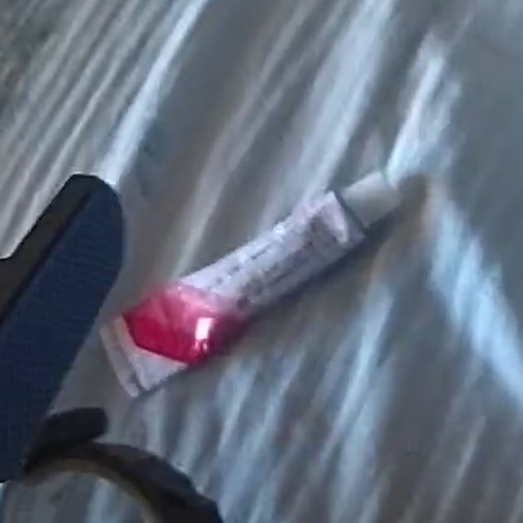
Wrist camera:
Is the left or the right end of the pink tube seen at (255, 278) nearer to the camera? Right.
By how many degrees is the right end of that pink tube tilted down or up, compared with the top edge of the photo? 34 deg up.
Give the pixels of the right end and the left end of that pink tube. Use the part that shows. (395, 181) and (112, 369)
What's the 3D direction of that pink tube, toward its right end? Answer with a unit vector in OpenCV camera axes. [0.80, -0.56, -0.23]
